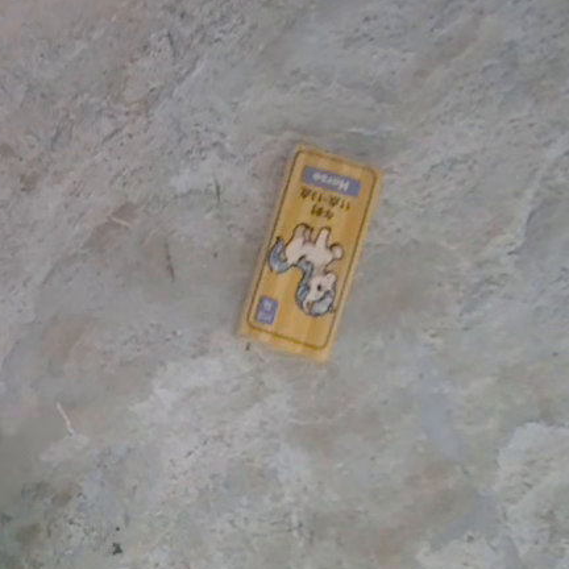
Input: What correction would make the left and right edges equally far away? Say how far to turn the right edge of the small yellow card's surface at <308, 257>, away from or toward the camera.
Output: Turn it 11 degrees toward the camera
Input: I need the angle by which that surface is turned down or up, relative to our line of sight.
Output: 11 degrees up
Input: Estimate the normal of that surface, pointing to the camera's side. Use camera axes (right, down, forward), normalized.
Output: (0.17, -0.15, -0.97)
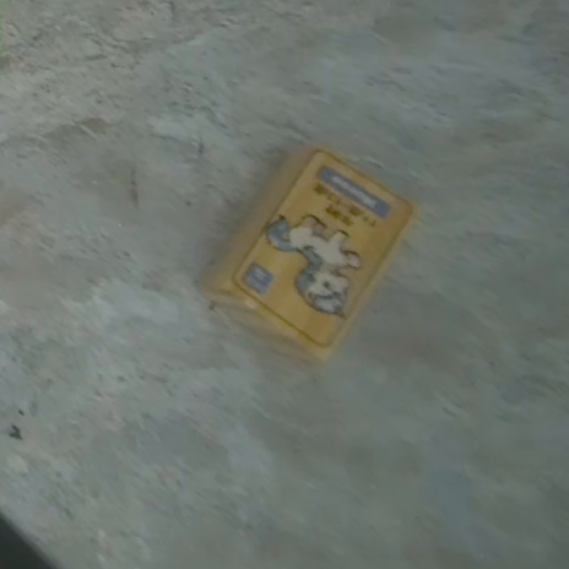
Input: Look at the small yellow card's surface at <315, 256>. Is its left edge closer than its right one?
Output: Yes
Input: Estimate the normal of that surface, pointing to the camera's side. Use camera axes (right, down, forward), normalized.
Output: (0.46, -0.18, -0.87)
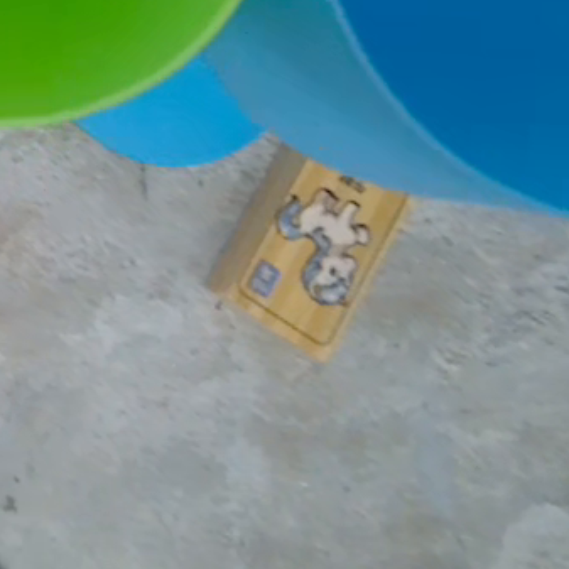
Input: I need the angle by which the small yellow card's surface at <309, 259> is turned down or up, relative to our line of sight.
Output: 5 degrees down
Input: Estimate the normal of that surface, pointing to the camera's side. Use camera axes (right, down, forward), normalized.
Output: (0.40, 0.09, -0.91)
